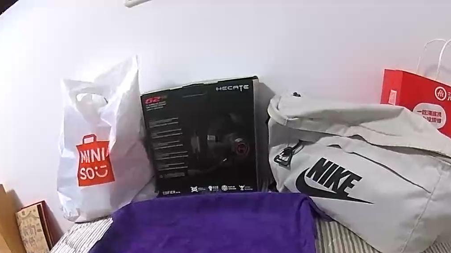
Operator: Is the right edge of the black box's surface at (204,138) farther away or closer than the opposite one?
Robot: Closer.
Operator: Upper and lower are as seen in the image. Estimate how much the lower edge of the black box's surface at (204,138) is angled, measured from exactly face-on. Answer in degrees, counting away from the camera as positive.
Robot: 14
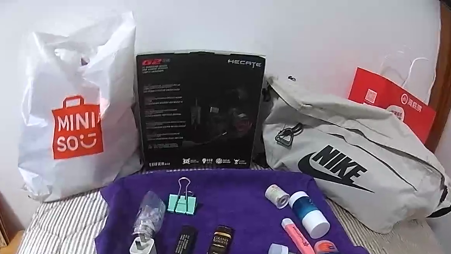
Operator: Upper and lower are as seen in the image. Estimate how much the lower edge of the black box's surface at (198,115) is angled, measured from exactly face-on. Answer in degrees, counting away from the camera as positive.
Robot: 16
